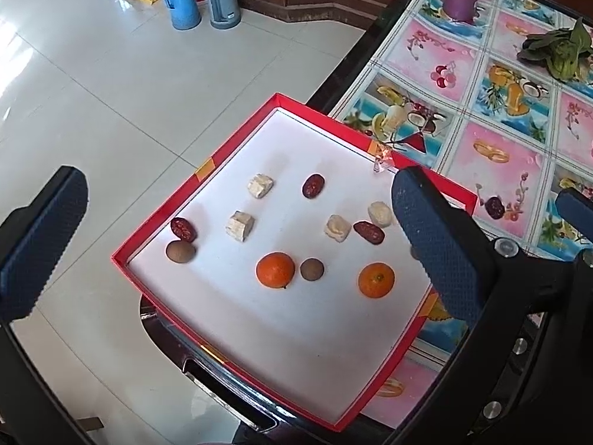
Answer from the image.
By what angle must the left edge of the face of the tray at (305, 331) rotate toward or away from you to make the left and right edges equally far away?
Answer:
turn it 3° away from me
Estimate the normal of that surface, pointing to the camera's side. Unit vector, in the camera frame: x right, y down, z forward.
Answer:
[0.02, -0.37, -0.93]
